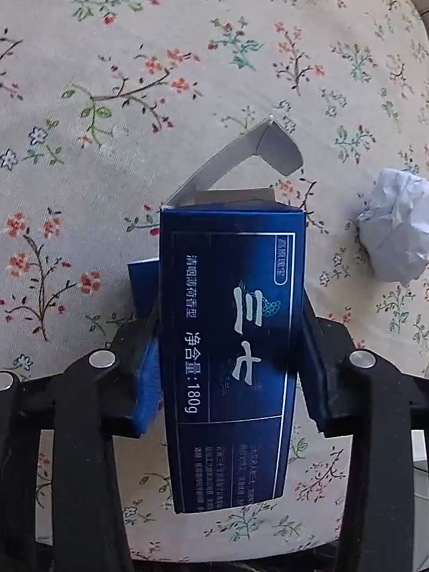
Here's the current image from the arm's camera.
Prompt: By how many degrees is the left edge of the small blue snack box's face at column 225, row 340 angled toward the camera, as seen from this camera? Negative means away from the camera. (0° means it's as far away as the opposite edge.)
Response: 10

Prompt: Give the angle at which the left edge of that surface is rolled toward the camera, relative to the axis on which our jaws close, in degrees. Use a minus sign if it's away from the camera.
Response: 11

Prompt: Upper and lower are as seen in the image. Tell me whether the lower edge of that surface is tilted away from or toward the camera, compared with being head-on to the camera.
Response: Away from the camera

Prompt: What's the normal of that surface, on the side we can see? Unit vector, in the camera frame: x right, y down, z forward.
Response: x=0.14, y=0.17, z=-0.98

